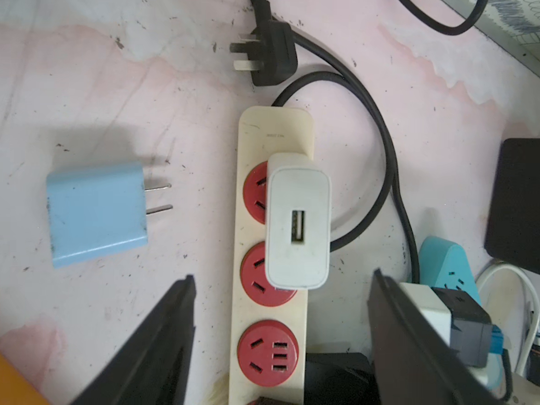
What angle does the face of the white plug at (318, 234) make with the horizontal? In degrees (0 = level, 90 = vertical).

29 deg

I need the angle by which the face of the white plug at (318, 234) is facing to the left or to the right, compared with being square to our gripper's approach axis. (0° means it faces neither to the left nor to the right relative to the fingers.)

to the right by 2 deg

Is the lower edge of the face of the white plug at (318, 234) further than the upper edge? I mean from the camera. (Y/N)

Y

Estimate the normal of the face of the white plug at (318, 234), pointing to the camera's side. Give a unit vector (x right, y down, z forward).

x=-0.01, y=0.23, z=-0.97

